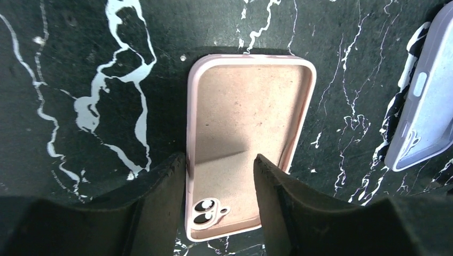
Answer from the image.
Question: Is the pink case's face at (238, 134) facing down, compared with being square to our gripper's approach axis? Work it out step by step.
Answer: Normal (right, down, forward): (0.30, 0.52, -0.80)
Fingers: (-0.01, -0.76, 0.65)
Result: No.

